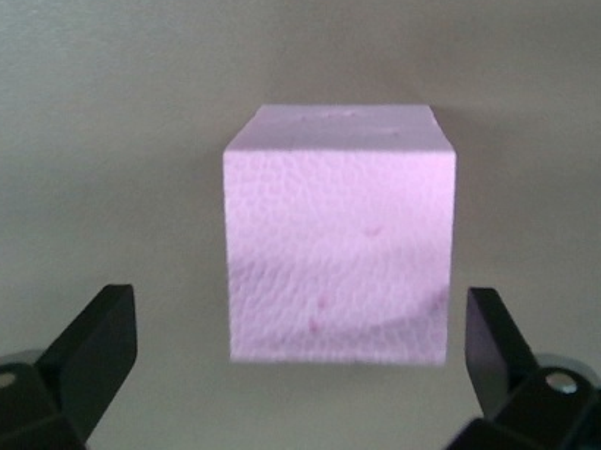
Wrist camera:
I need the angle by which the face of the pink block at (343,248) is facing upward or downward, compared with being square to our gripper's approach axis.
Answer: down by 4°
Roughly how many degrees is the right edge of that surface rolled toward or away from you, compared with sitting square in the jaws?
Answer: toward by 3°
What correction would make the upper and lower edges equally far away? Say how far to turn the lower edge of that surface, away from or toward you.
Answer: turn it toward me by 23°
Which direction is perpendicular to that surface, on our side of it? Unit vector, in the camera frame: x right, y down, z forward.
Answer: x=-0.11, y=0.36, z=-0.93
